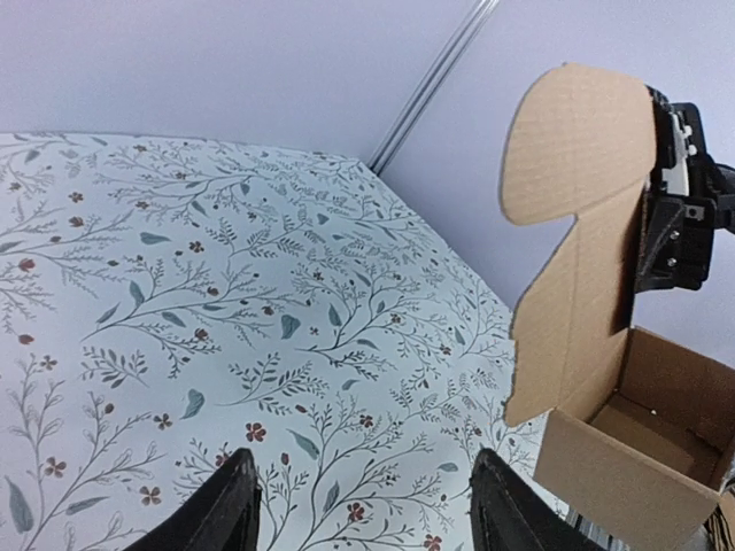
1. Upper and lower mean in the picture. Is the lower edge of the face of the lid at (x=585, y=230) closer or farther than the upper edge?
farther
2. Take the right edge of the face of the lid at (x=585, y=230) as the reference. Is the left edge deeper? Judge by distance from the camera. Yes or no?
no
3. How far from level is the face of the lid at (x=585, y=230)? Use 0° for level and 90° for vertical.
58 degrees
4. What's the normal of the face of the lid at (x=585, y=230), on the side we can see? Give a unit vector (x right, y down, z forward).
[0.54, 0.24, -0.81]
